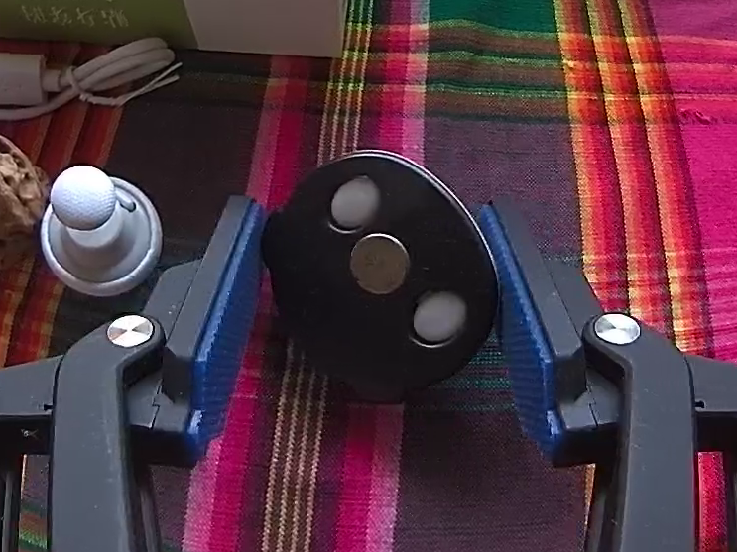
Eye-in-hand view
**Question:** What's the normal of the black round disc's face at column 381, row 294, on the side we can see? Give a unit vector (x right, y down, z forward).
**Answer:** x=-0.28, y=0.10, z=-0.95

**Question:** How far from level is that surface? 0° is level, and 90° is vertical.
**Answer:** 29 deg.

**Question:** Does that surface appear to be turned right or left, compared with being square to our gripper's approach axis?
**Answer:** Left.

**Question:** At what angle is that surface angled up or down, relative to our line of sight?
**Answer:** Down by 8 deg.

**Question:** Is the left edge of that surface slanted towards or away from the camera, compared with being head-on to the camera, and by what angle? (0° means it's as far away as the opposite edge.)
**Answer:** Away from the camera by 15 deg.

